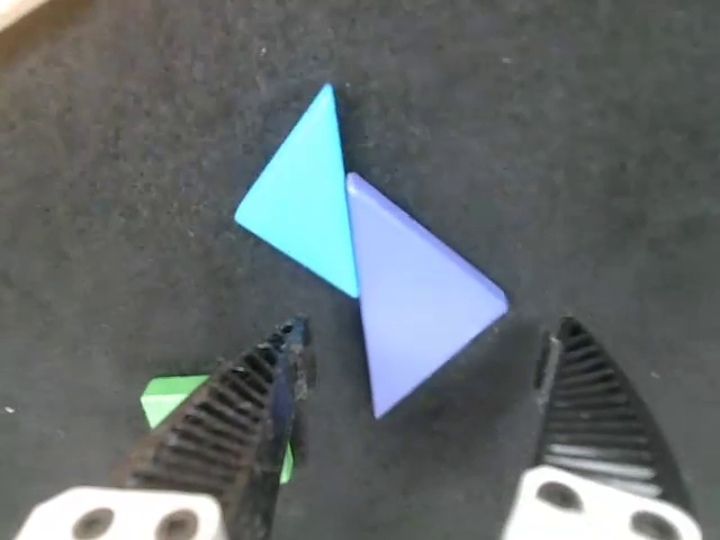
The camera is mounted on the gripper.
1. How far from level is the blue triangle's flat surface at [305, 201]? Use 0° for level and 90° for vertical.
2°
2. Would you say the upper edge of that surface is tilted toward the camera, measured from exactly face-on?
yes
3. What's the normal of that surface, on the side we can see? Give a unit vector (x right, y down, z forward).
[0.00, 0.47, -0.88]
